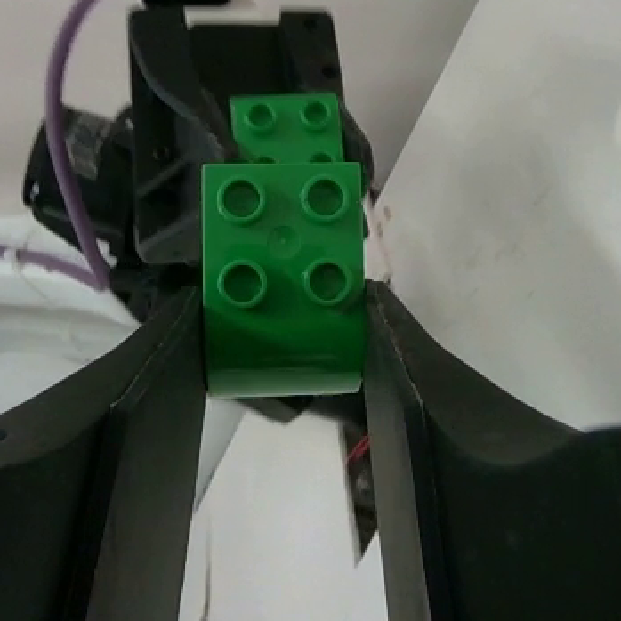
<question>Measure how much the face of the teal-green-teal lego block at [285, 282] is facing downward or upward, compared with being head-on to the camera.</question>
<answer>6° up.</answer>
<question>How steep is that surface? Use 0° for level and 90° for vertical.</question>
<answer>74°.</answer>
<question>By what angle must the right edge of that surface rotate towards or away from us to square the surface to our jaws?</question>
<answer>Turn it 2° towards us.</answer>
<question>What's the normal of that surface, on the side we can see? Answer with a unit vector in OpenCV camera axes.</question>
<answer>[0.01, -0.07, -1.00]</answer>
